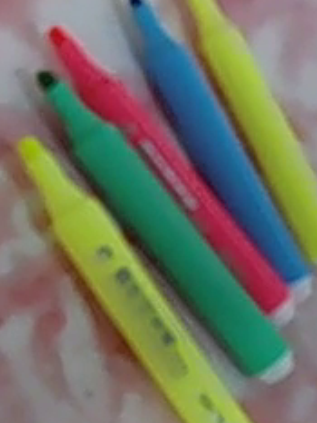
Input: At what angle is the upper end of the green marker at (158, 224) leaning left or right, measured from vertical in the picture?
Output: 38° left
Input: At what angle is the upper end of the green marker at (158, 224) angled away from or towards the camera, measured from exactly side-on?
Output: 5° towards
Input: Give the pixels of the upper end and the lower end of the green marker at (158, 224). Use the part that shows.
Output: (39, 71) and (281, 377)
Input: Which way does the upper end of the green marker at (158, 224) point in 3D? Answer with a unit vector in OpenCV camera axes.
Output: (-0.62, -0.78, -0.07)
